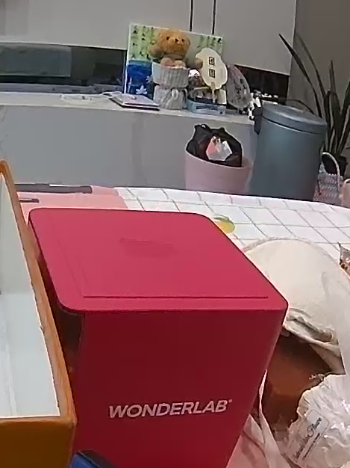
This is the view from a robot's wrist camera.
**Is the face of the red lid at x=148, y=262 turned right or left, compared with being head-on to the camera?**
right

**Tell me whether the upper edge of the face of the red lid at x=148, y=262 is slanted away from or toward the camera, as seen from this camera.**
away

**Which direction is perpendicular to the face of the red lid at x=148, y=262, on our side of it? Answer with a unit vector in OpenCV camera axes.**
x=0.15, y=-0.92, z=-0.37

